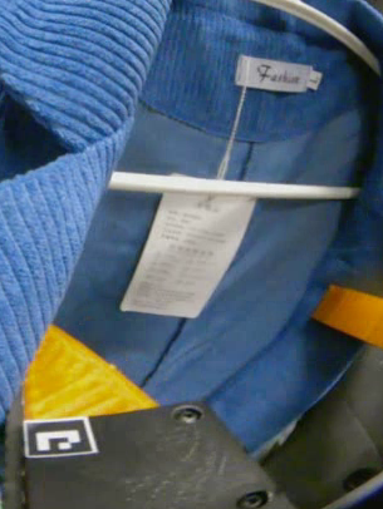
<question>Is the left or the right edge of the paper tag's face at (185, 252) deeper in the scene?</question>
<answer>Right</answer>
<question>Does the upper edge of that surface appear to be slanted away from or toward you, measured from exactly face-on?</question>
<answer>Toward</answer>
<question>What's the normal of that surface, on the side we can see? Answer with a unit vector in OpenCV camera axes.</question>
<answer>[0.29, 0.47, -0.83]</answer>
